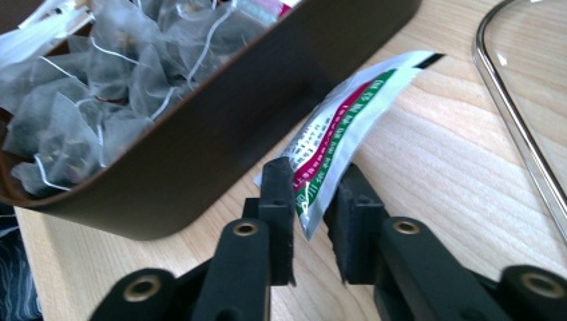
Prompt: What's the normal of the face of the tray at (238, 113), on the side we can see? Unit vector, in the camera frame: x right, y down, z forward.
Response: (0.64, 0.60, -0.48)

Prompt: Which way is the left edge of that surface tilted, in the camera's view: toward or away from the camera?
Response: Toward the camera.

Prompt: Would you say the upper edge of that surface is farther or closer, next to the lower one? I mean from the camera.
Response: Closer.

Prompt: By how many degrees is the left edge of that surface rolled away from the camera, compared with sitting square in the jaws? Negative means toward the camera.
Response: -40

